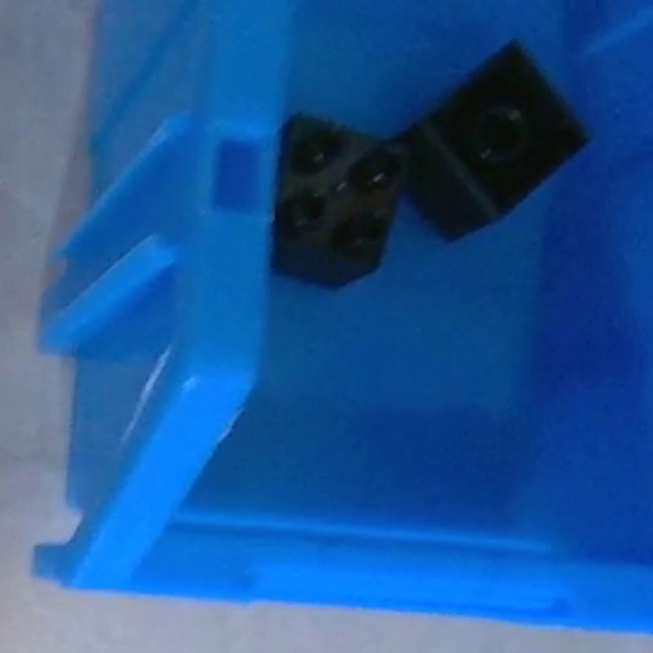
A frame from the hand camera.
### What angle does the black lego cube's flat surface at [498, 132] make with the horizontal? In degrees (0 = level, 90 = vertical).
7°

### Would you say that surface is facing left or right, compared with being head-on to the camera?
right

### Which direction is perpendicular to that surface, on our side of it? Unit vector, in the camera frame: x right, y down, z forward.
x=0.37, y=-0.17, z=-0.91

